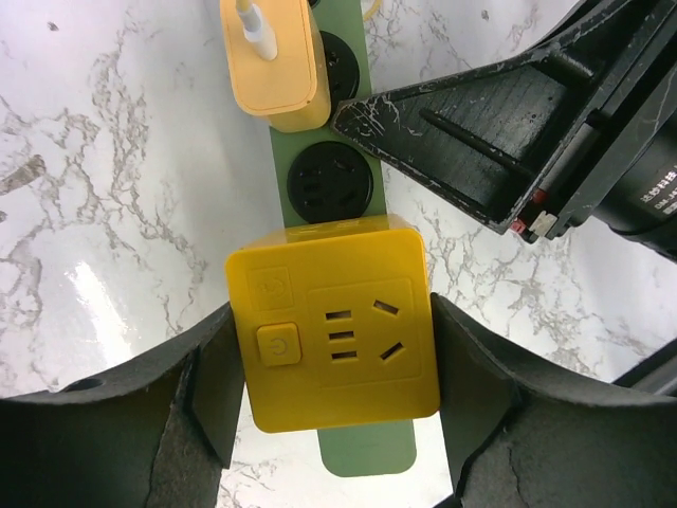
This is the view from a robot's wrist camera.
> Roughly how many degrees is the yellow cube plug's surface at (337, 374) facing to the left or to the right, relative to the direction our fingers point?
2° left
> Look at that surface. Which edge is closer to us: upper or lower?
Upper
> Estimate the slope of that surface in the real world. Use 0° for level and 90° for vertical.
22°
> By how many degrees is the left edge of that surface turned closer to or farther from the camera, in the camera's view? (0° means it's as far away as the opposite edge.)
2° farther
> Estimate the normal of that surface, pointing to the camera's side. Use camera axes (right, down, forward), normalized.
(-0.04, 0.12, -0.99)
